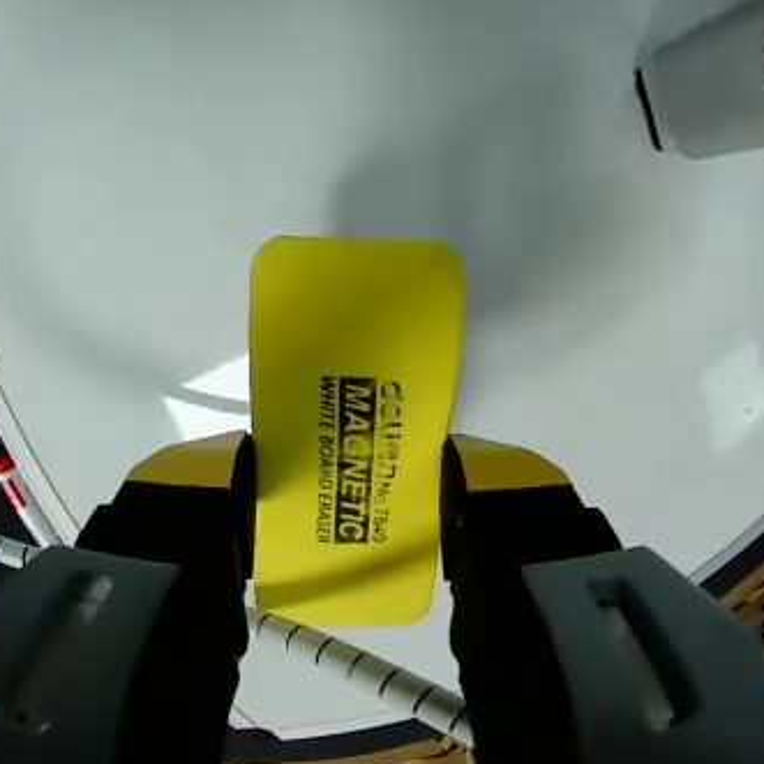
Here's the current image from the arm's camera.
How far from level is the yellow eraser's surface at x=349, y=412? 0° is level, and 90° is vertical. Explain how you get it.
Normal (right, down, forward): [0.07, 0.26, -0.96]
Up: [0.05, 0.30, -0.95]
Result: 3°
